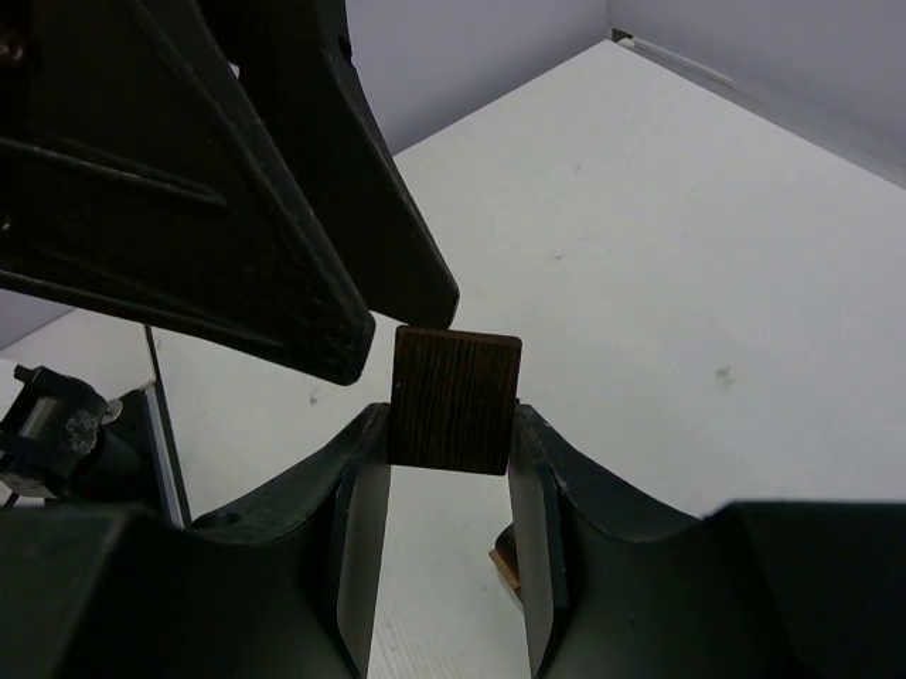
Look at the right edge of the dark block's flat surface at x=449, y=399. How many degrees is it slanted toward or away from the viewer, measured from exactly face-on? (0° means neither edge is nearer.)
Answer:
Toward the viewer by 3 degrees
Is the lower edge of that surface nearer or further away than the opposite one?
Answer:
Further away
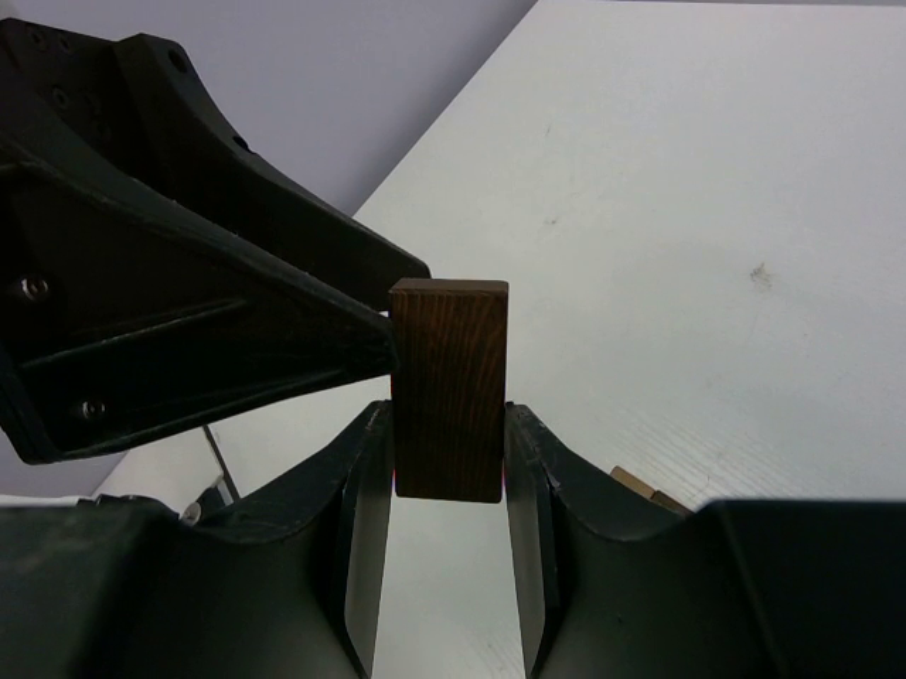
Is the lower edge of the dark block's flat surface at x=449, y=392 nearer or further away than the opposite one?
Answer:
Further away
